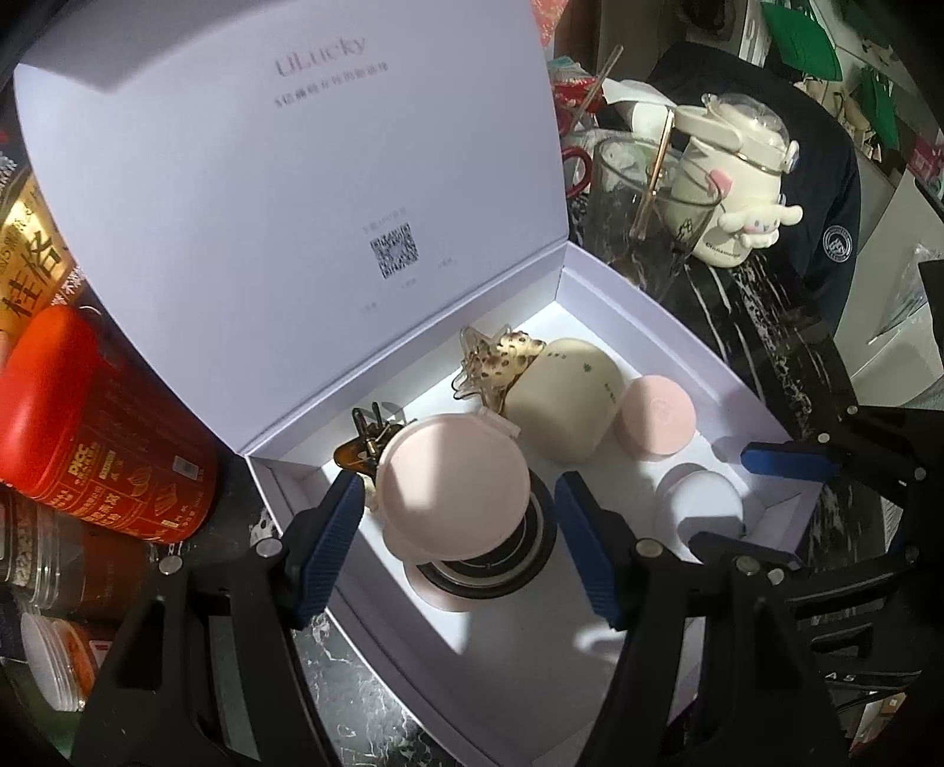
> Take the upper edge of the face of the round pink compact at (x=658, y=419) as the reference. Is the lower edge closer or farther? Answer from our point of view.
Closer
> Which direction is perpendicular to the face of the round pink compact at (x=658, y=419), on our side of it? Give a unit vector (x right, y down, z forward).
(-0.02, -0.42, -0.91)
